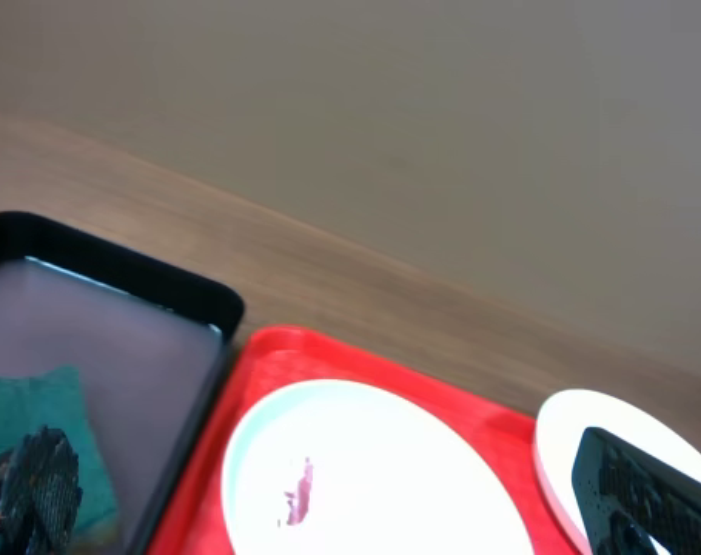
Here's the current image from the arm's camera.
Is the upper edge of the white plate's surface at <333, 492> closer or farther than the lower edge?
Farther
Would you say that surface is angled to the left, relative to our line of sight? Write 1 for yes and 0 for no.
0
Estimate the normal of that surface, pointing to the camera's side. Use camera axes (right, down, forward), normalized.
x=0.39, y=-0.80, z=-0.46
